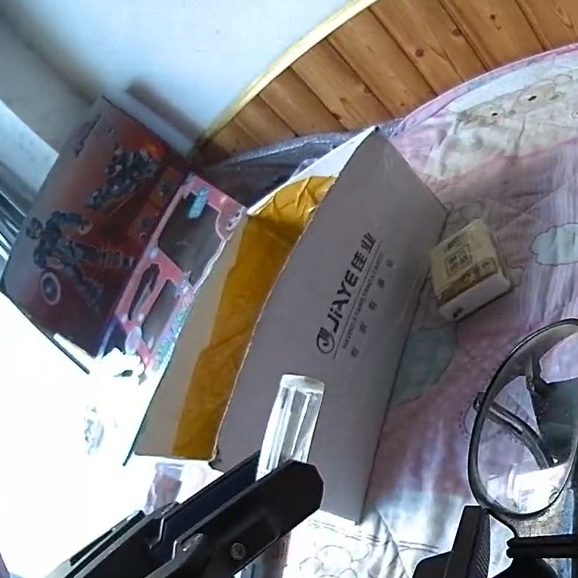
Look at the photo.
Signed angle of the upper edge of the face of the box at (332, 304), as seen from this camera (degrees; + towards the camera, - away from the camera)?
-15
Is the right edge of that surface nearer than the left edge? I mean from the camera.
No
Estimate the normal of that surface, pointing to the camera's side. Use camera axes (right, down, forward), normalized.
(0.55, -0.23, -0.80)
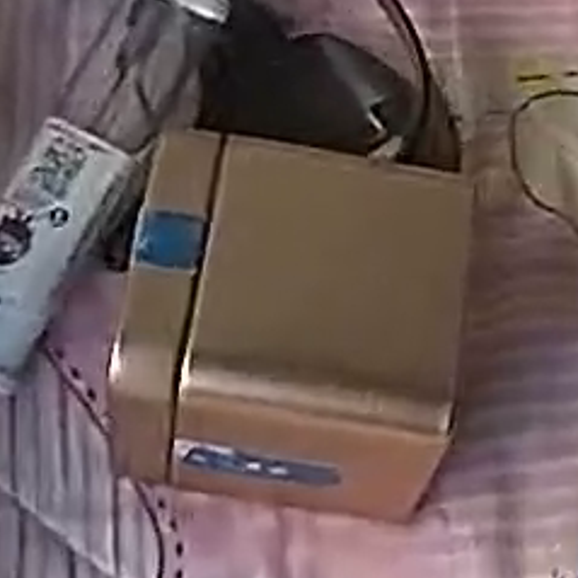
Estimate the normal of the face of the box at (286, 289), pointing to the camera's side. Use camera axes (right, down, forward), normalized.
(0.13, -0.43, -0.89)
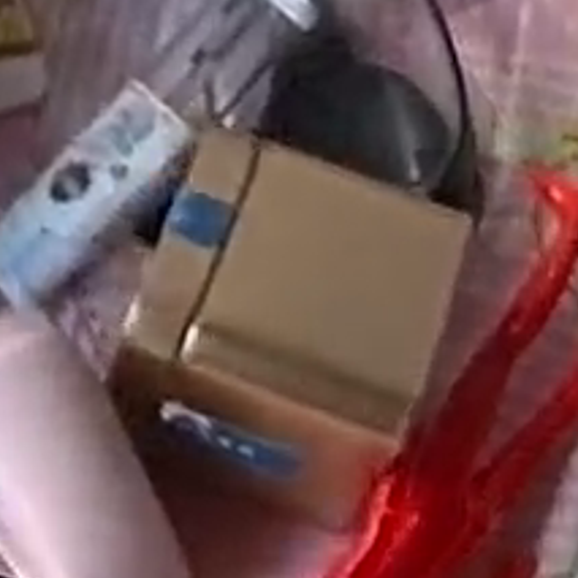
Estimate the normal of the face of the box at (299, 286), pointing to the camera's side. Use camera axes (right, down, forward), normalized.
(0.20, -0.40, -0.89)
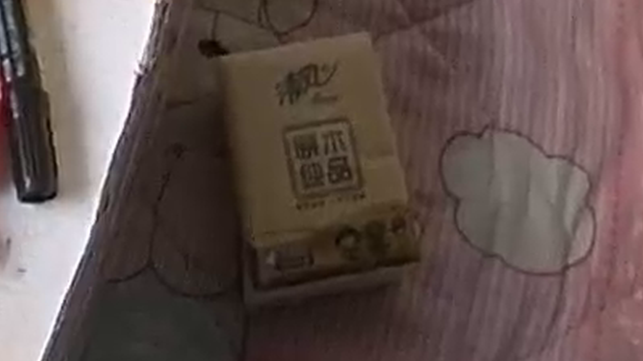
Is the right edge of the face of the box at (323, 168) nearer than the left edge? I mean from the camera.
No
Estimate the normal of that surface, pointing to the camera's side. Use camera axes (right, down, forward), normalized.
(0.23, -0.36, -0.91)
